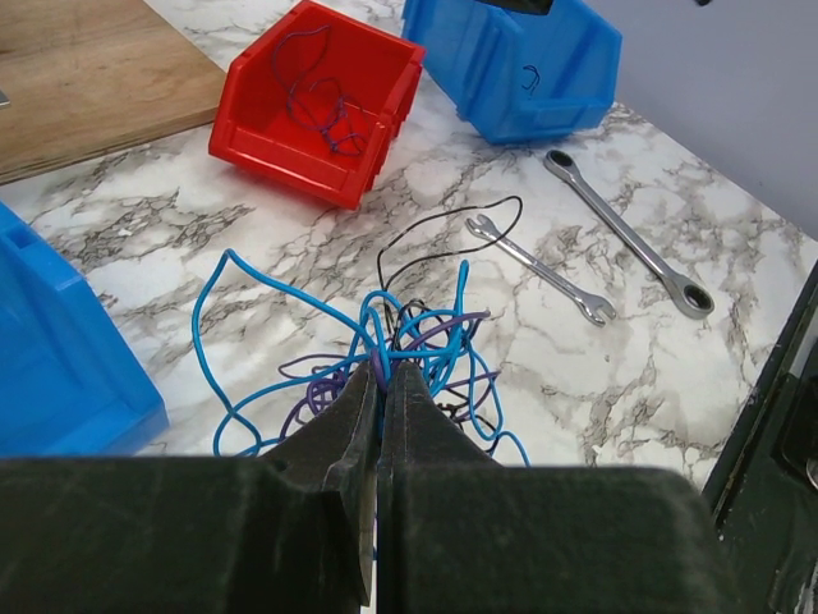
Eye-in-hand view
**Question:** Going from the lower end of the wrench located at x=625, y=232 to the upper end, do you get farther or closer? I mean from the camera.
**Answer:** Farther

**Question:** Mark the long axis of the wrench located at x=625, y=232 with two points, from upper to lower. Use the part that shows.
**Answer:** x=548, y=153 and x=706, y=316

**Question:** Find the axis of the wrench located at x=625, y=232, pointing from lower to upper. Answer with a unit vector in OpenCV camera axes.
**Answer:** x=-0.51, y=-0.76, z=0.41

